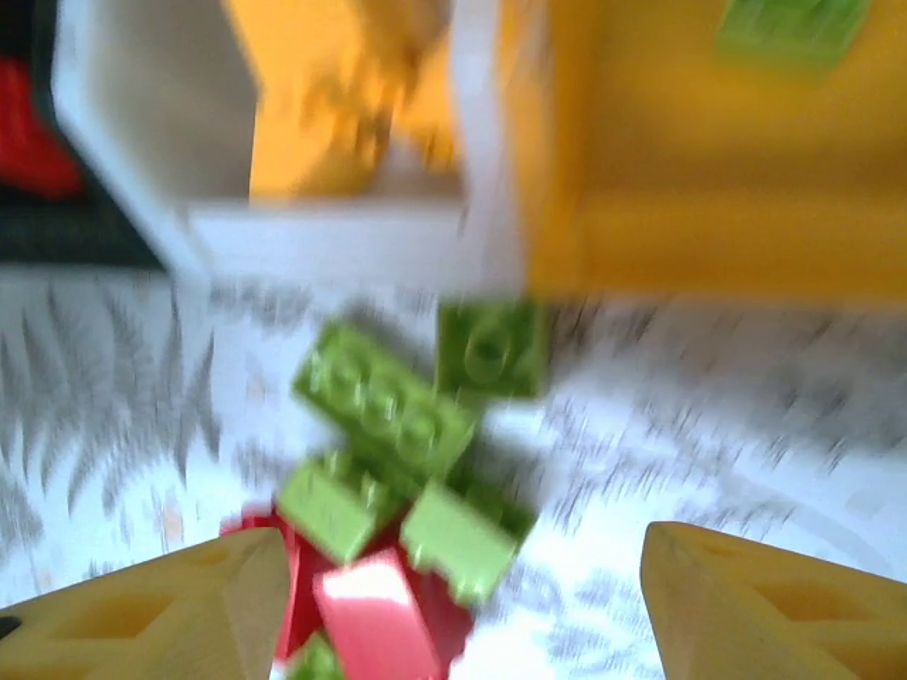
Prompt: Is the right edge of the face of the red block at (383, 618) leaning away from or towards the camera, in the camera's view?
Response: towards the camera

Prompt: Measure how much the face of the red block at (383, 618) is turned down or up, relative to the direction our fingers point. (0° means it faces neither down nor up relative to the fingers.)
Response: up by 26°

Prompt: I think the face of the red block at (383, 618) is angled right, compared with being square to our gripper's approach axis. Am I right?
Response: no

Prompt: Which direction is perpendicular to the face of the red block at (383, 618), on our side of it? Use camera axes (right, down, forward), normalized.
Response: (-0.29, -0.02, -0.96)

